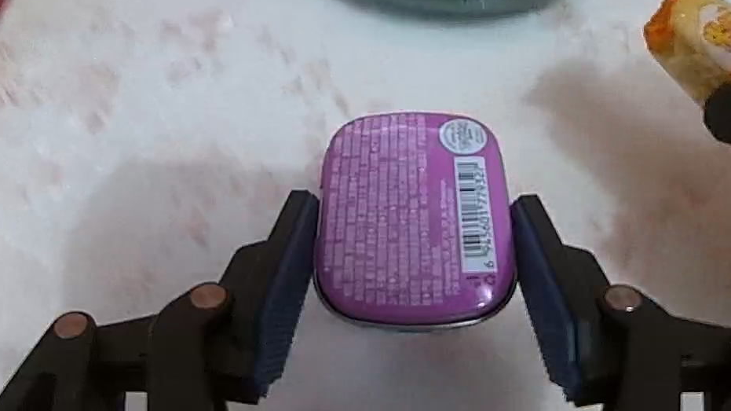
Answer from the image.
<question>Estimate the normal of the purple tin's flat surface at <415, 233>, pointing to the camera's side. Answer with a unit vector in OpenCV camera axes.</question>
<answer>(-0.08, -0.44, -0.90)</answer>
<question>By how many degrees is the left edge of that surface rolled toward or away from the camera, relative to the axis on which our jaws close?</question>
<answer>Away by 1°.</answer>
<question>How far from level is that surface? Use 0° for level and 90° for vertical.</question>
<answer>8°.</answer>
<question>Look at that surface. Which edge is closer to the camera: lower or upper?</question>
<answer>Lower.</answer>
